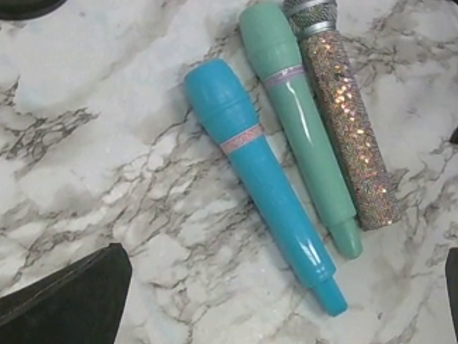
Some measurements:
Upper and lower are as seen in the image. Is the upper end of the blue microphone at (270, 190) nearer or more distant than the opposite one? Nearer.
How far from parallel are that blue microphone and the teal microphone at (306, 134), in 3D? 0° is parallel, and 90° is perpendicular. 9 degrees.
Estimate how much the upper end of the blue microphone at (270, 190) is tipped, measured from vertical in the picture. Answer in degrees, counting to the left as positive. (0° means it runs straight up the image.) 30
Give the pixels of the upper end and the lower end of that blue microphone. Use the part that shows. (199, 66) and (341, 312)
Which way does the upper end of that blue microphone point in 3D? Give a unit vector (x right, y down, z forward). [-0.50, -0.86, -0.08]
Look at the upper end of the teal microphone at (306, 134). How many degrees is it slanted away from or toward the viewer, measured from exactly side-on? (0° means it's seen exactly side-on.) 0 degrees.
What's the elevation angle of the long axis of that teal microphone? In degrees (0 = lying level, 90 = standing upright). 4 degrees.
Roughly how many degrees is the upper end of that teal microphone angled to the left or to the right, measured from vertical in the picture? 21 degrees to the left.
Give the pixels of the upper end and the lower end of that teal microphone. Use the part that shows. (256, 4) and (353, 258)
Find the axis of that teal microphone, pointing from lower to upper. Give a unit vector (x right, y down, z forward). [-0.37, -0.93, -0.01]
